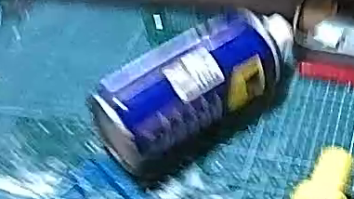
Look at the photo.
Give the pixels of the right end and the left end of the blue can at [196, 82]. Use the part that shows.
[291, 28] and [104, 139]

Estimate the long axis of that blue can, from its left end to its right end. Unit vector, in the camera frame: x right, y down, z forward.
(0.81, -0.48, 0.34)

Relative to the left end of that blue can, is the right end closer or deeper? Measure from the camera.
Deeper

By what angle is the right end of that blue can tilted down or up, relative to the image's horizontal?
31° up

